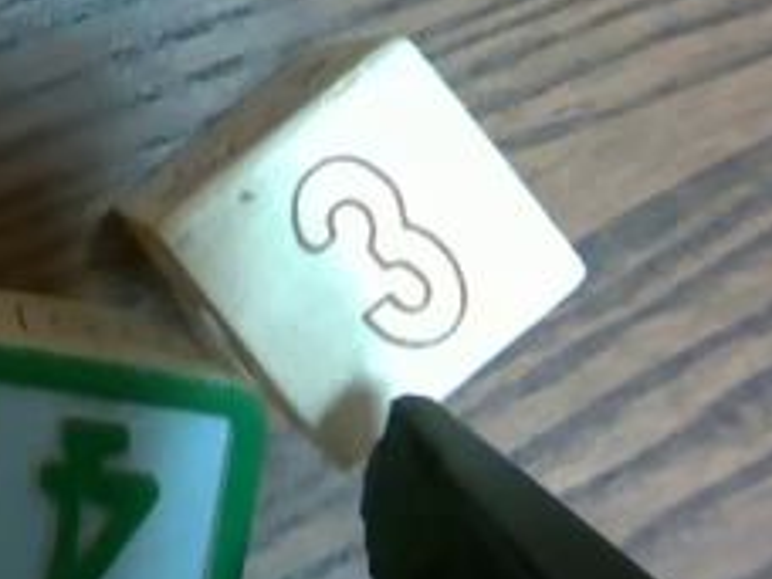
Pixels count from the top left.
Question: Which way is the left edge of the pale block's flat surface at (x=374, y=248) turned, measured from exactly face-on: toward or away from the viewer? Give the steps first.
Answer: Normal (right, down, forward): (0.36, 0.16, -0.92)
Result: toward

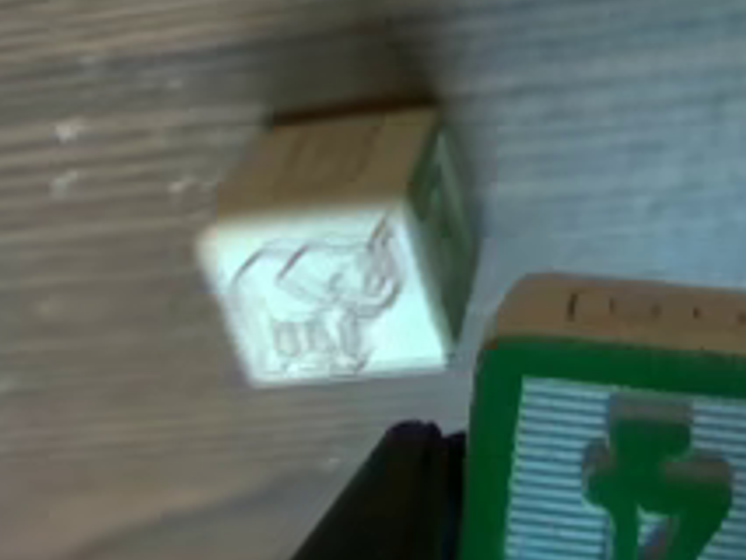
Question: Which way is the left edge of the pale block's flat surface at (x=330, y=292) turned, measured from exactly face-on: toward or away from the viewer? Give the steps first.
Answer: Normal (right, down, forward): (-0.21, 0.57, -0.79)
Result: away

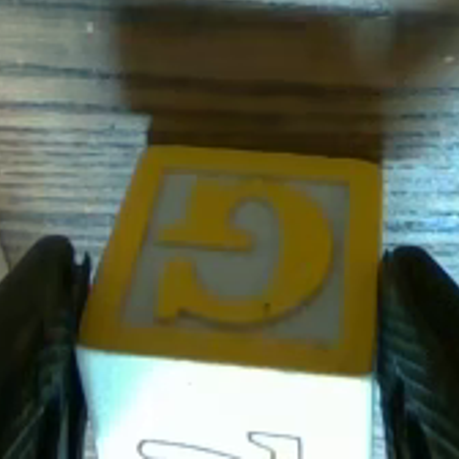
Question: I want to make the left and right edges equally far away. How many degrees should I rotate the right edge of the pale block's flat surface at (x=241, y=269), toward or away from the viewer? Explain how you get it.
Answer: Normal (right, down, forward): (-0.02, -0.69, -0.72)
Result: turn it 1 deg away from the viewer

